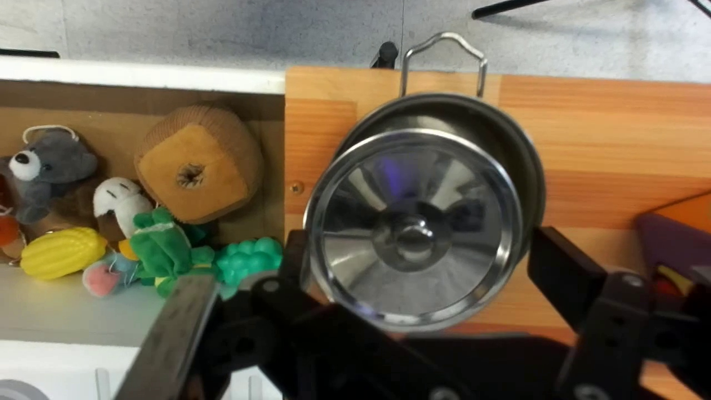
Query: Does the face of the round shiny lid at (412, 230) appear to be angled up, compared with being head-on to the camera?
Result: Nope
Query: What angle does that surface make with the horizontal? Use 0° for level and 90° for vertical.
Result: 3 degrees
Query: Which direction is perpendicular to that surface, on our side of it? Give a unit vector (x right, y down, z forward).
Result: (-0.04, 0.26, -0.97)
